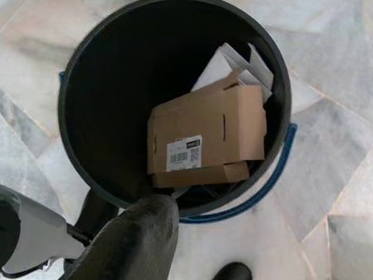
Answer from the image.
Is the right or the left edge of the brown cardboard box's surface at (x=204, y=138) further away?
the left edge

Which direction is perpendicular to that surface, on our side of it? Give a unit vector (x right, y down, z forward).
[-0.79, -0.06, -0.61]

